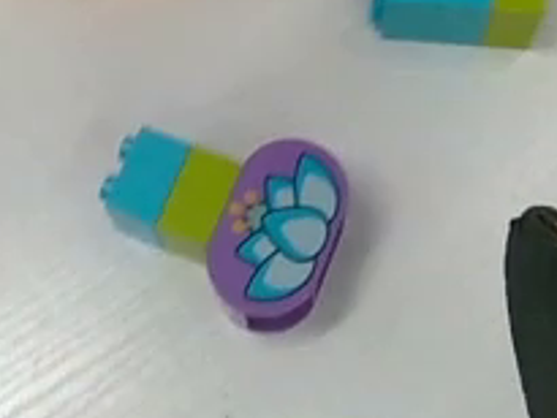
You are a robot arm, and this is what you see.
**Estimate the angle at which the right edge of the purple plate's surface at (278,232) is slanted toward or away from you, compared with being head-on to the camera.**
0 degrees

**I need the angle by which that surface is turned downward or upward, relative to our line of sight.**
up by 15 degrees

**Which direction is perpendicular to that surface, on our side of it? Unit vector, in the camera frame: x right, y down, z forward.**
x=0.00, y=-0.29, z=-0.96

